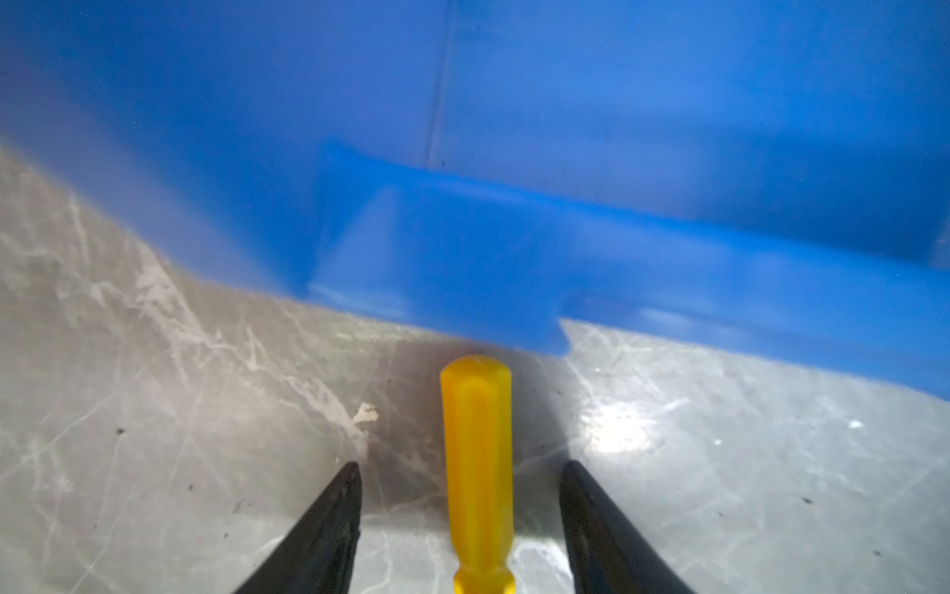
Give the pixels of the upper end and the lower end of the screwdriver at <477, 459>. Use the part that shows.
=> <474, 355> and <481, 593>
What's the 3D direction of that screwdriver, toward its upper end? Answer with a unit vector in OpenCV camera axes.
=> x=-0.03, y=-0.98, z=-0.19
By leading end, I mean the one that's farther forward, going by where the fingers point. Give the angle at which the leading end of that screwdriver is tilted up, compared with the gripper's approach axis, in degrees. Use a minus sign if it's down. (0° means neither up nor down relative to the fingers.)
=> 73
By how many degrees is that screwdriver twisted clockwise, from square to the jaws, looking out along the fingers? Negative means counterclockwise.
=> -2
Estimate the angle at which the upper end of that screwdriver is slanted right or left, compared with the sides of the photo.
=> left by 2 degrees
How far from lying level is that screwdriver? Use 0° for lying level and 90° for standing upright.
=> 2 degrees
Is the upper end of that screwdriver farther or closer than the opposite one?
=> closer
